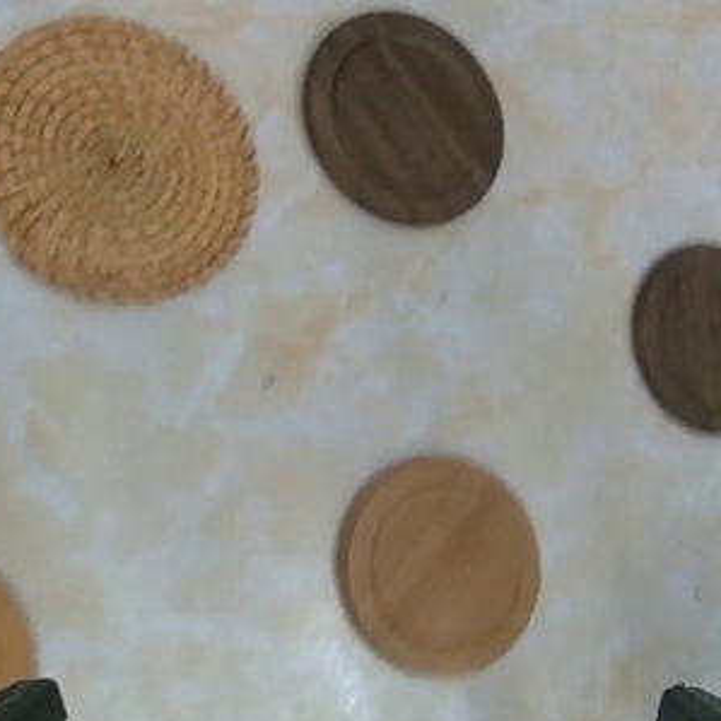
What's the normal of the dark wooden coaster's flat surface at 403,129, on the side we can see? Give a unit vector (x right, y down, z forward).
[0.36, -0.23, -0.90]
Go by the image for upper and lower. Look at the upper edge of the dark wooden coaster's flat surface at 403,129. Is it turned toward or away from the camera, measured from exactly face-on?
Away
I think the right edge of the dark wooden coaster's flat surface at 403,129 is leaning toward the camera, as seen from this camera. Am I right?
Nope
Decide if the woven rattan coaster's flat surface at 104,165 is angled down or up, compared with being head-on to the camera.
Up
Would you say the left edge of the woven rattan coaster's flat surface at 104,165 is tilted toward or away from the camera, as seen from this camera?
Toward
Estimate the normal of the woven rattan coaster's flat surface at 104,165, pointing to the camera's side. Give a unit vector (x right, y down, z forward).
[0.35, -0.23, -0.91]
